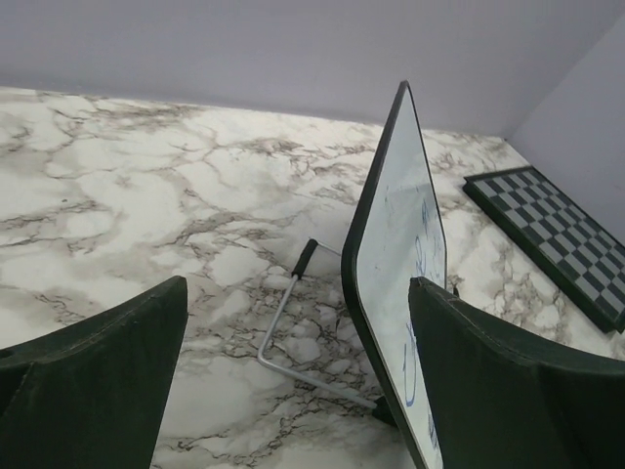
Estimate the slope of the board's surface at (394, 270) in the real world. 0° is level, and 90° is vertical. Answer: 43 degrees.
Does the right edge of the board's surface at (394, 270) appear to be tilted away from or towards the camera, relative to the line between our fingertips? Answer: Away.
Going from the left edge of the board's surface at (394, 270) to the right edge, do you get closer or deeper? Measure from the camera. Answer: Deeper.
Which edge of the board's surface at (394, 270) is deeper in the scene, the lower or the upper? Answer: Upper.
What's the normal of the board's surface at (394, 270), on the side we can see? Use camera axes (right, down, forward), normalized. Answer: [0.89, -0.14, -0.43]
